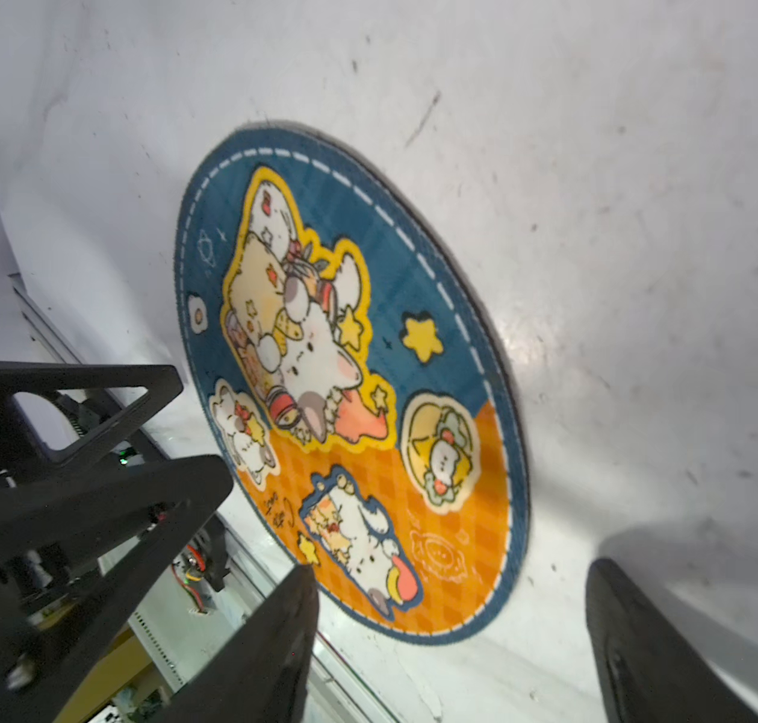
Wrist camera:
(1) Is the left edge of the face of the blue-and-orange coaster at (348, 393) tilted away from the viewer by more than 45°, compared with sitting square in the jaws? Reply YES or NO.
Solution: NO
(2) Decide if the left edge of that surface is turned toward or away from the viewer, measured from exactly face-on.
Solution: away from the viewer
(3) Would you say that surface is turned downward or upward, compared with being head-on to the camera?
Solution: downward
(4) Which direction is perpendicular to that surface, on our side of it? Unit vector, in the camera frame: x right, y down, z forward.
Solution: x=-0.68, y=0.33, z=-0.65
